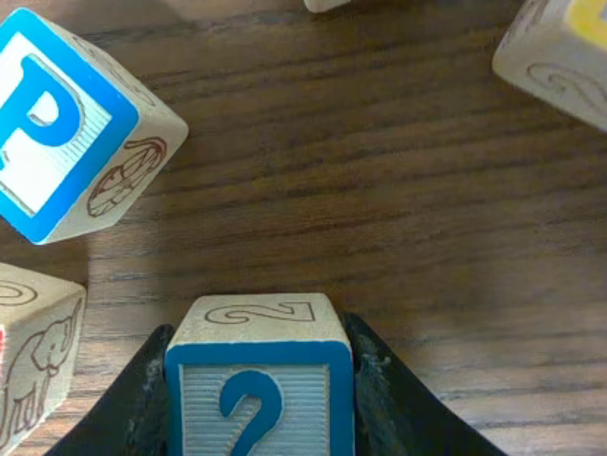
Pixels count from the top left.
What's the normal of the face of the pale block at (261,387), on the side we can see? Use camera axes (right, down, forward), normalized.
[0.09, 0.08, -0.99]

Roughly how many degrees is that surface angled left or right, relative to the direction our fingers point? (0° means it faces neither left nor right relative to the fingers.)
1° left

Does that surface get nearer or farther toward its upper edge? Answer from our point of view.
nearer

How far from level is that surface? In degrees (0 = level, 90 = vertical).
7°

